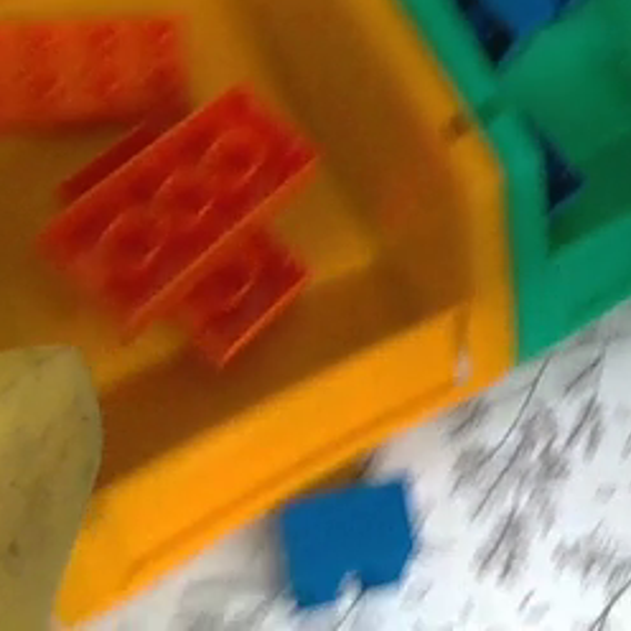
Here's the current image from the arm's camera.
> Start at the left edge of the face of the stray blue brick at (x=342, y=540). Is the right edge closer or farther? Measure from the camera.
Farther
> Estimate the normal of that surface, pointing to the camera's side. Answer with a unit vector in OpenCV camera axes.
x=0.16, y=-0.25, z=-0.95
